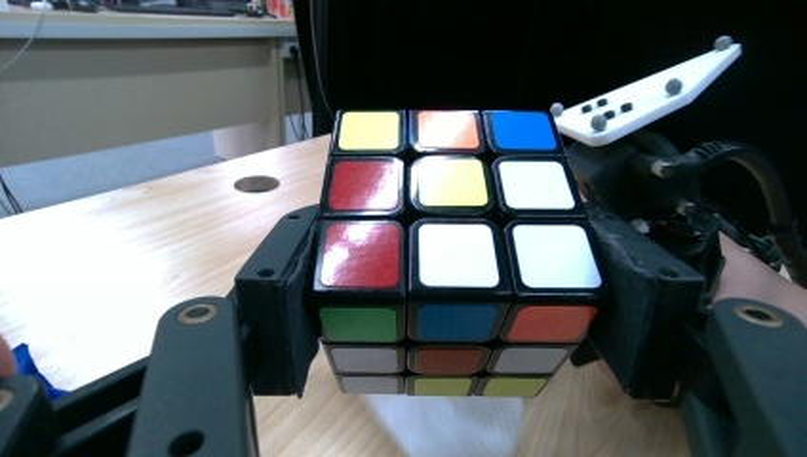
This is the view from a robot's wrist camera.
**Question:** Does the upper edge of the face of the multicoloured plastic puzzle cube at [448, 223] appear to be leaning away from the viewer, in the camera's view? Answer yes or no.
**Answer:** Yes.

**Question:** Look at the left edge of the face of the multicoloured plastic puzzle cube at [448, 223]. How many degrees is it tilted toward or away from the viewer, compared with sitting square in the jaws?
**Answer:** 0°.

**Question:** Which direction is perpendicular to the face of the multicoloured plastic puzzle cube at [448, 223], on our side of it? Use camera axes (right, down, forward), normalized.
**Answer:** x=0.00, y=-0.59, z=-0.81

